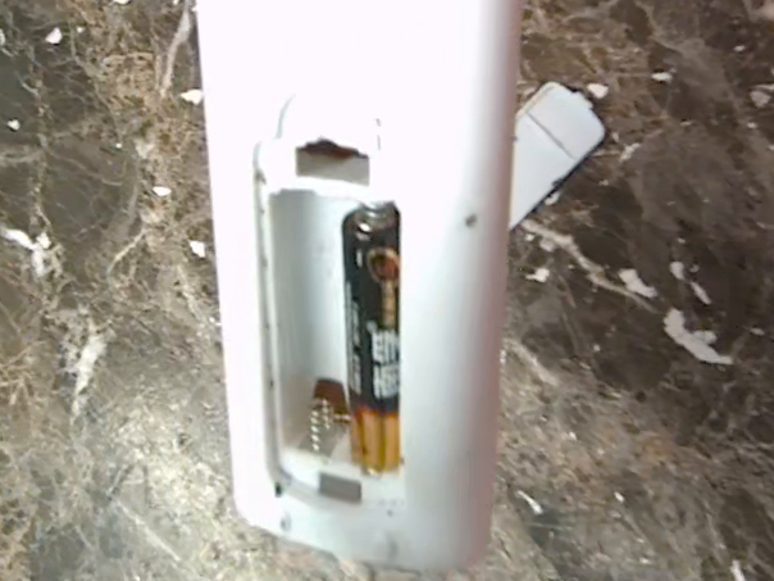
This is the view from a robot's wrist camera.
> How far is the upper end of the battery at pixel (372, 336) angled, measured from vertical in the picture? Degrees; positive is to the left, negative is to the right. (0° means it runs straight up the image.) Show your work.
Ends: upper (369, 205); lower (376, 472)
Result: 1
